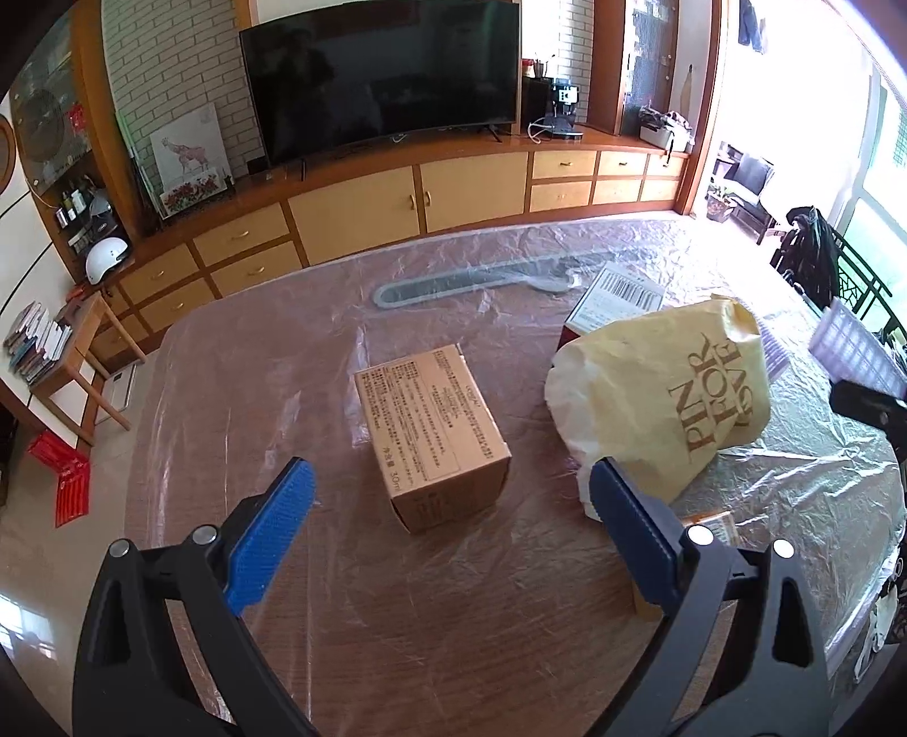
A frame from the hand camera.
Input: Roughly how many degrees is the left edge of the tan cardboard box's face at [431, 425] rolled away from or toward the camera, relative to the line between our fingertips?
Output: away by 3 degrees
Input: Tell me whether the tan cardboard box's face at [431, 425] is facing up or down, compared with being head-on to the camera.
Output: up
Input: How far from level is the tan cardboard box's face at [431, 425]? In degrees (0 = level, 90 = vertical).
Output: 1 degree
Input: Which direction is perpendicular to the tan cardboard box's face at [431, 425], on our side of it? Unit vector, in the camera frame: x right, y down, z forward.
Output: (-0.02, -0.61, -0.79)
